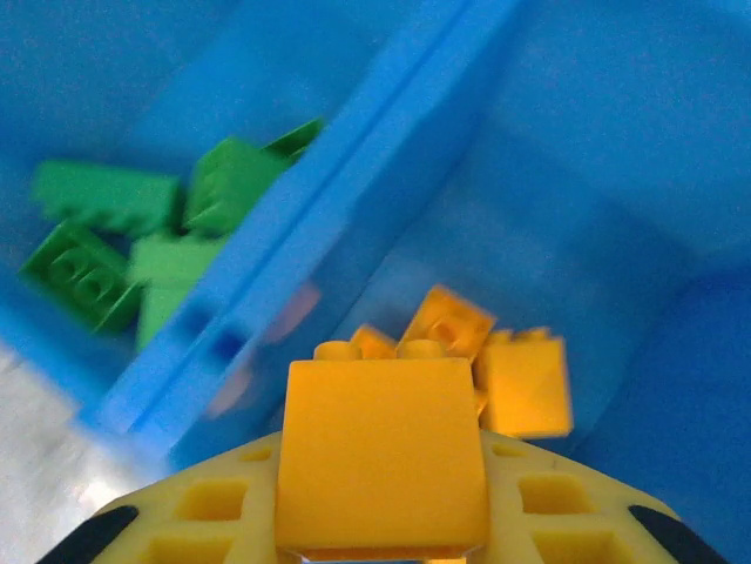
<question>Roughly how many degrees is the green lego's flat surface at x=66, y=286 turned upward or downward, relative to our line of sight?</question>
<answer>up by 7 degrees</answer>
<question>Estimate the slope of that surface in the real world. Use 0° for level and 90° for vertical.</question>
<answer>3 degrees</answer>
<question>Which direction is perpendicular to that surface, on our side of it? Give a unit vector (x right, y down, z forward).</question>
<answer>x=-0.05, y=-0.10, z=-0.99</answer>
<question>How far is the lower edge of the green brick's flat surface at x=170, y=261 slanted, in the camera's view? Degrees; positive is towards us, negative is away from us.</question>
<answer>13</answer>
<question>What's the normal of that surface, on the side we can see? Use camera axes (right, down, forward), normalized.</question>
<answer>x=-0.06, y=-0.16, z=-0.98</answer>
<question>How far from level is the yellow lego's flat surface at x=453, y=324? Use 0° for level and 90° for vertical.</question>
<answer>10 degrees</answer>
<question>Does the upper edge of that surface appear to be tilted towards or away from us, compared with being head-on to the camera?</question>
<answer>away</answer>
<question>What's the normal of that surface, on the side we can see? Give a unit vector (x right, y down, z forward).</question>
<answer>x=-0.07, y=-0.31, z=-0.95</answer>
